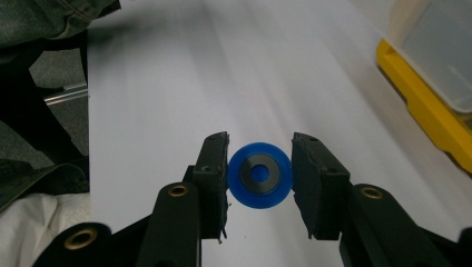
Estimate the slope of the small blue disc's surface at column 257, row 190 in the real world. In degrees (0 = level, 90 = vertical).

20 degrees.

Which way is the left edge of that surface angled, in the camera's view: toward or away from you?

Away.

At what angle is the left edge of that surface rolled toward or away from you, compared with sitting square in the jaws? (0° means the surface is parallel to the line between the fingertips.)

Away by 16 degrees.

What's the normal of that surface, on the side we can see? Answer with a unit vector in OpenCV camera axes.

(-0.26, -0.21, -0.94)

